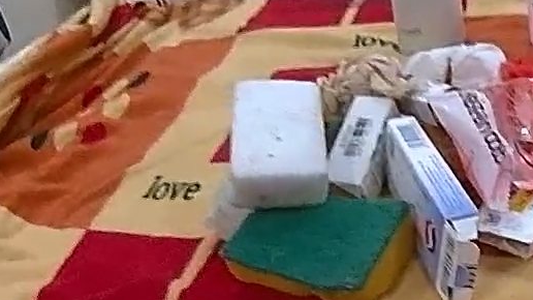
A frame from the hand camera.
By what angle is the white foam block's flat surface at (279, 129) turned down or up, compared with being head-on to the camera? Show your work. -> Normal (right, down, forward): (0.00, -0.73, -0.69)
Result: up by 48 degrees
